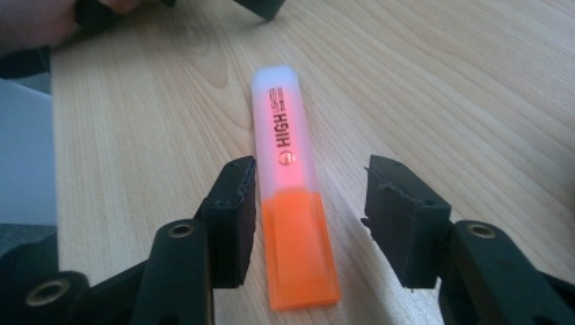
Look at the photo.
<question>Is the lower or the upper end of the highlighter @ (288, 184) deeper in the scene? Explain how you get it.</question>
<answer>Ends: lower (304, 308); upper (272, 67)
Axis, upper to lower (right, down, forward): (0.12, 0.82, -0.56)
Result: The upper end.</answer>
